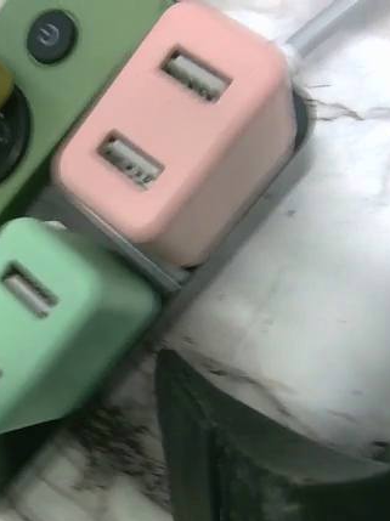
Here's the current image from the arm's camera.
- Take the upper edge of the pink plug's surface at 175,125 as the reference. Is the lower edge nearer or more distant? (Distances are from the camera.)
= Nearer.
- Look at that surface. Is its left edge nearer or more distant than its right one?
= More distant.
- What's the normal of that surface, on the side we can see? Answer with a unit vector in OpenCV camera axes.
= x=-0.09, y=-0.15, z=-0.98
